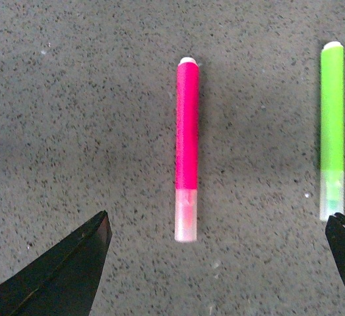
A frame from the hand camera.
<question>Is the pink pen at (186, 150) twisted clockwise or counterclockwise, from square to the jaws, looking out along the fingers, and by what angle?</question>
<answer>0°.</answer>
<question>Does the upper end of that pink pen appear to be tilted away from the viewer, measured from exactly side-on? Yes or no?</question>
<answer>Yes.</answer>
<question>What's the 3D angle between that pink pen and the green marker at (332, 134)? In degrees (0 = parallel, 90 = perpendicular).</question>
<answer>2°.</answer>
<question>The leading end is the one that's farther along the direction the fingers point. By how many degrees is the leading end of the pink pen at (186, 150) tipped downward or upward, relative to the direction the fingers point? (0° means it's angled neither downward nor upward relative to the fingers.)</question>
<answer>Upward by 53°.</answer>
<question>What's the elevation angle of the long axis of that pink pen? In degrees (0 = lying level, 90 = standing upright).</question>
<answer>0°.</answer>
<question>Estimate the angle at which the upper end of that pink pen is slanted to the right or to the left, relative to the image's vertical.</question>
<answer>To the right by 1°.</answer>
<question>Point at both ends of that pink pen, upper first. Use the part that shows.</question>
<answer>(188, 57) and (184, 241)</answer>
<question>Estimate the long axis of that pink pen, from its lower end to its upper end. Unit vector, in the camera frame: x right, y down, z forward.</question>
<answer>(0.03, -0.99, 0.13)</answer>
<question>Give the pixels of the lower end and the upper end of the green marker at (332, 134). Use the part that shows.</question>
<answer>(332, 221) and (332, 41)</answer>
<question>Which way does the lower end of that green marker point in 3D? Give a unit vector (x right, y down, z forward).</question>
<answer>(-0.07, 0.99, -0.11)</answer>
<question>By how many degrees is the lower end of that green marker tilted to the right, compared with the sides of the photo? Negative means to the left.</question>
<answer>0</answer>
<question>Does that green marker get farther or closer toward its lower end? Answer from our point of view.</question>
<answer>Closer.</answer>
